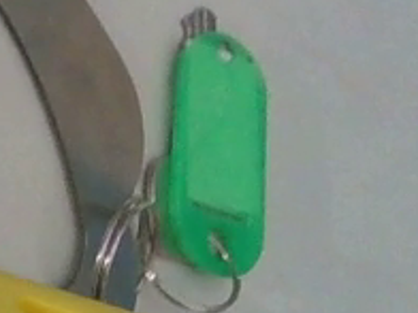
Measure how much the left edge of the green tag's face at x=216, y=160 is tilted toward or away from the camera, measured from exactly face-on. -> 45° toward
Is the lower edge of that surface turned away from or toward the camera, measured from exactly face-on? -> toward
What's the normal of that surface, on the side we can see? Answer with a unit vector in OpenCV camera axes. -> (0.70, -0.13, -0.70)
